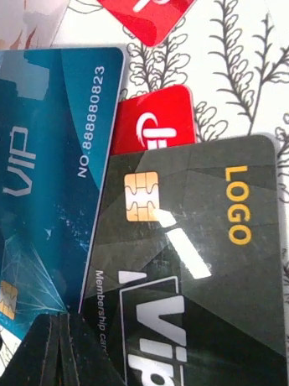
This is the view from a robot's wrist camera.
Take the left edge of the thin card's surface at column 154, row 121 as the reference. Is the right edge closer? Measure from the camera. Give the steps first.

Normal (right, down, forward): x=-0.45, y=0.03, z=-0.89
Result: Yep.

